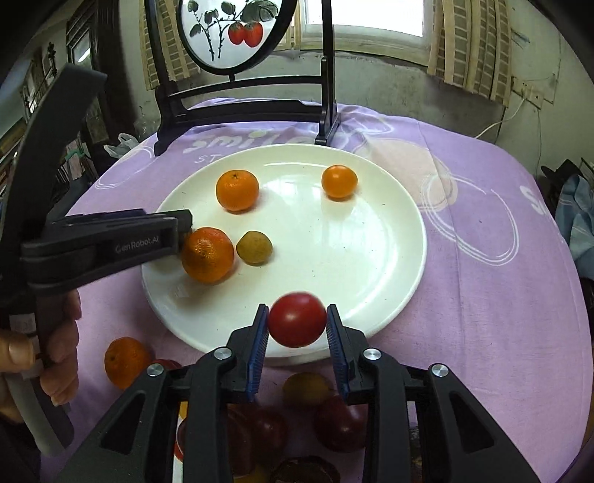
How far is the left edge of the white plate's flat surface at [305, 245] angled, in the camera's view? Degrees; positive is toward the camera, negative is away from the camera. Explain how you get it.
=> Normal (right, down, forward): [-0.05, -0.66, -0.75]
Result: -2
